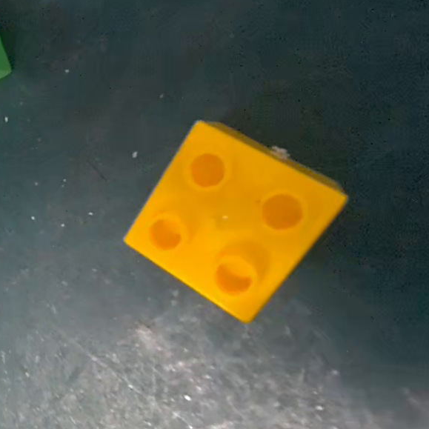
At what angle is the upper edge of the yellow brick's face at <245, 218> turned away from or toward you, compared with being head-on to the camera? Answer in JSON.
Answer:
{"direction": "toward", "degrees": 4}
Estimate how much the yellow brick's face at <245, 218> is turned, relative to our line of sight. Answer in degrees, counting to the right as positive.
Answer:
-3
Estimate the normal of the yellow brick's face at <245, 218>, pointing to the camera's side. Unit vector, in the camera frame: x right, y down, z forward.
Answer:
x=-0.09, y=0.06, z=-0.99
